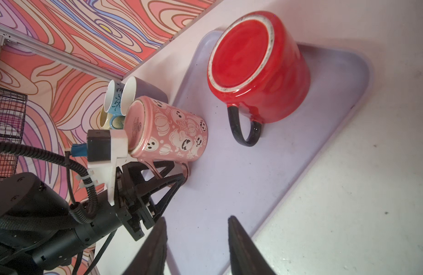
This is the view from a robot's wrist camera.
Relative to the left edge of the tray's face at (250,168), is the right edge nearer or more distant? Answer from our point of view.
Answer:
nearer
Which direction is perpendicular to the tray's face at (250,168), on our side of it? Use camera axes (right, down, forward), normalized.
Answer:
(-0.63, -0.15, -0.76)
